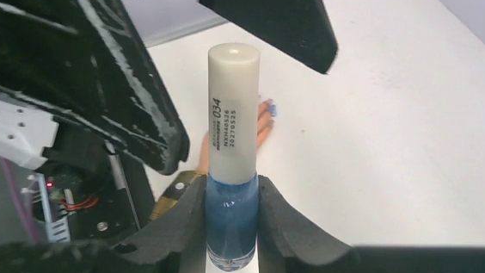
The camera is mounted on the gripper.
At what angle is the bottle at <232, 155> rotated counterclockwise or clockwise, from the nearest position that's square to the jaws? 1° clockwise
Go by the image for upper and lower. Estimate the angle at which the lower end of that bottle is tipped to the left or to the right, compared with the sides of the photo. 1° to the left
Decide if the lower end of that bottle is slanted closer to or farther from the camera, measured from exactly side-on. Farther from the camera
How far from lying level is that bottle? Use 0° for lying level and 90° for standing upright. 57°
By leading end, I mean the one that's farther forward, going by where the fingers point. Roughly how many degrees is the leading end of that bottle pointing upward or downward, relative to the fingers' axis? 69° upward
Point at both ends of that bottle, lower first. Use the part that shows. <231, 270> and <233, 43>
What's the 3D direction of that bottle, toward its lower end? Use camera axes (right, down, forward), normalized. [-0.02, 0.88, 0.47]
